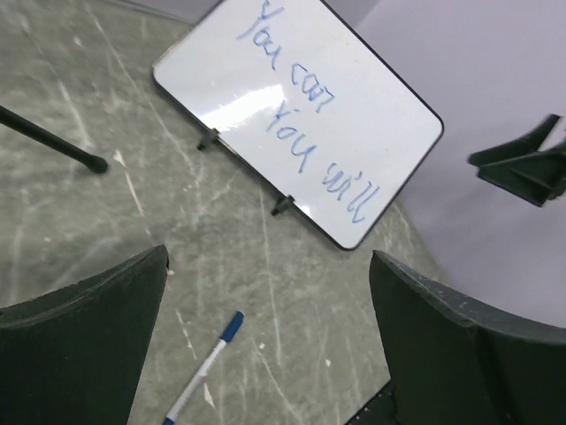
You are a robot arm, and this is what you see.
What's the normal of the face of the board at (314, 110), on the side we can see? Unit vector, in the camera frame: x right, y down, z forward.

[0.22, -0.06, -0.97]

